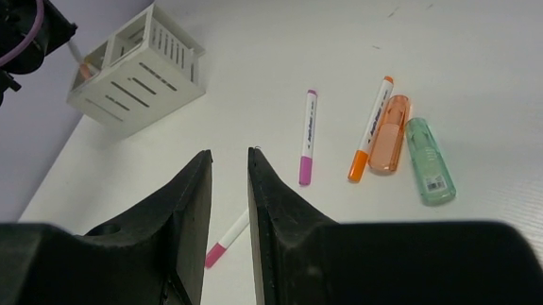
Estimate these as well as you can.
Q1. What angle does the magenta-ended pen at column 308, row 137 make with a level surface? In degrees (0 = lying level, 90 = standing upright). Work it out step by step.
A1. Ends: upper column 312, row 90; lower column 304, row 185
Axis, lower to upper (right, down, forward): [0.13, -0.88, 0.46]
Up: [-0.52, -0.43, -0.74]
Result: 2 degrees.

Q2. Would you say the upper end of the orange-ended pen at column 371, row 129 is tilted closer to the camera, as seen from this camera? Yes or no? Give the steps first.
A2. Ends: upper column 390, row 76; lower column 352, row 181
Axis, lower to upper (right, down, forward): [0.40, -0.88, 0.26]
Result: No.

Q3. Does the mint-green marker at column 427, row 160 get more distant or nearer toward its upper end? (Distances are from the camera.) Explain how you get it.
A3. Ends: upper column 413, row 118; lower column 441, row 204
Axis, lower to upper (right, down, forward): [-0.03, -0.85, 0.53]
Result: More distant.

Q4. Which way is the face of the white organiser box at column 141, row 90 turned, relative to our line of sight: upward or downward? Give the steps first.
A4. Normal (right, down, forward): [0.14, 0.83, -0.54]
Result: Down.

